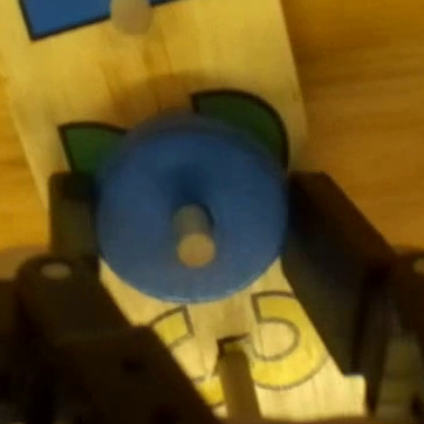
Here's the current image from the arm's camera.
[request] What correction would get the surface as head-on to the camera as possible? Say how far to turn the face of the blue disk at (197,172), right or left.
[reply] Turn it 6° left
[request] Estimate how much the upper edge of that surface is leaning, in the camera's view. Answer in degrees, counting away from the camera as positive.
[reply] -16
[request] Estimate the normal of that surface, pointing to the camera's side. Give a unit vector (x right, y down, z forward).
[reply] [0.11, 0.31, -0.94]
